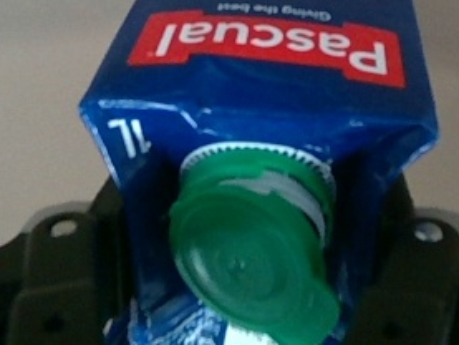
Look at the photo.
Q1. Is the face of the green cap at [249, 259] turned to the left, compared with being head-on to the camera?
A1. Yes

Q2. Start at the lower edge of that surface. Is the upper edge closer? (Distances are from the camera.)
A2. Yes

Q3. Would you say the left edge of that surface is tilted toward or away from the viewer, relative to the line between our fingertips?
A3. Away from the viewer

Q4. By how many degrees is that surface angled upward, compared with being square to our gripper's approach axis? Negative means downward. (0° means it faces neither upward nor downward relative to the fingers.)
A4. -7

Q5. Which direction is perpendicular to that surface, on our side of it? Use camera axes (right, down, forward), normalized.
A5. [-0.32, 0.49, -0.81]

